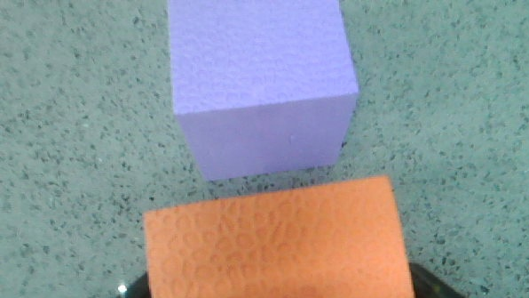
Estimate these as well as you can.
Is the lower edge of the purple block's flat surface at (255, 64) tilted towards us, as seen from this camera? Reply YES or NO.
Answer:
YES
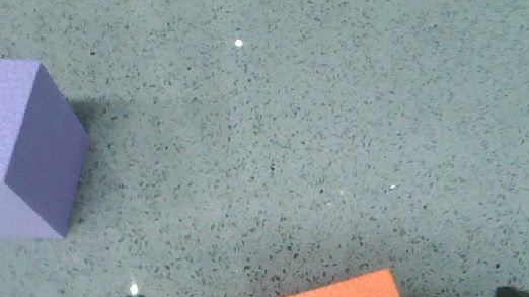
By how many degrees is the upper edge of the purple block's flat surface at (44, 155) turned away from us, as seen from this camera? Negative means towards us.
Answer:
-2
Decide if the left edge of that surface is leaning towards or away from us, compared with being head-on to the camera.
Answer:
towards
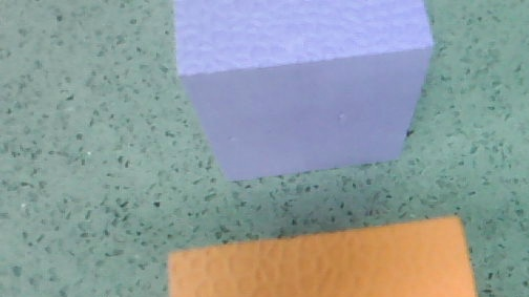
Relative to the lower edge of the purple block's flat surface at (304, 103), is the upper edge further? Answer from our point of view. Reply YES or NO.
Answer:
NO
